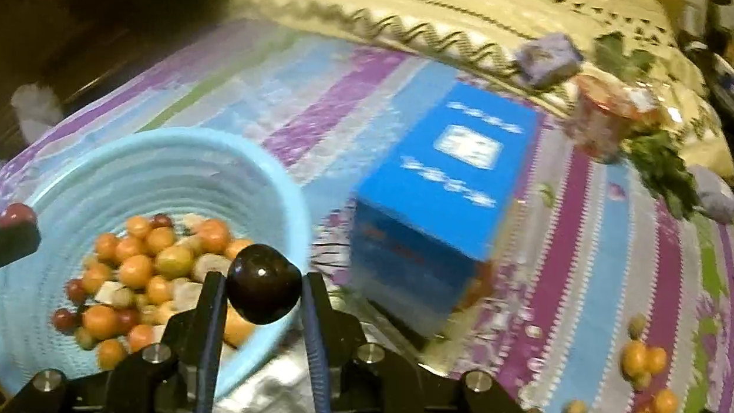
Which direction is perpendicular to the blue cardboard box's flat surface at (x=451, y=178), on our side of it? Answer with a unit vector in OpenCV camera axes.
x=0.06, y=-0.67, z=-0.74

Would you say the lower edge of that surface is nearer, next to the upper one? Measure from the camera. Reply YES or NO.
YES

